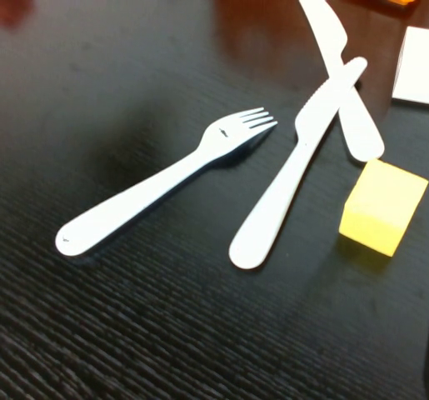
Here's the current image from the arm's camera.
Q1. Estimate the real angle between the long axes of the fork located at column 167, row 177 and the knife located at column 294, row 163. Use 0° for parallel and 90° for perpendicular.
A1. 27°.

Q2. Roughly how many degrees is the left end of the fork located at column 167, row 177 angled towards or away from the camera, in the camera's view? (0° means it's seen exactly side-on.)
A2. 7° towards.

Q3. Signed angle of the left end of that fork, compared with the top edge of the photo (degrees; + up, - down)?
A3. -34

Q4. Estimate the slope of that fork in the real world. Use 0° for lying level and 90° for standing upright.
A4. 4°.

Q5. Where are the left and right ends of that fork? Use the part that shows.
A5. column 59, row 251 and column 268, row 108

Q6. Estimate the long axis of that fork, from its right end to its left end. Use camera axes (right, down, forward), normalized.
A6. (-0.80, 0.58, -0.16)

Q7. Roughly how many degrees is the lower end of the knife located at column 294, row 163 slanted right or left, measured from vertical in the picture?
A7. 27° left.

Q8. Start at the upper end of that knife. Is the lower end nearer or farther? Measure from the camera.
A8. Nearer.

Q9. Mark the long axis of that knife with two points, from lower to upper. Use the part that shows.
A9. column 241, row 268 and column 351, row 51

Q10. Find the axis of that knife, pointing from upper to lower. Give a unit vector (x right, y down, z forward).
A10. (-0.45, 0.80, -0.39)

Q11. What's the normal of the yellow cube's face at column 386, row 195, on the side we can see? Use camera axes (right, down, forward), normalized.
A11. (-0.14, -0.44, -0.89)

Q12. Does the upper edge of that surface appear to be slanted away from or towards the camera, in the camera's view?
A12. Away.

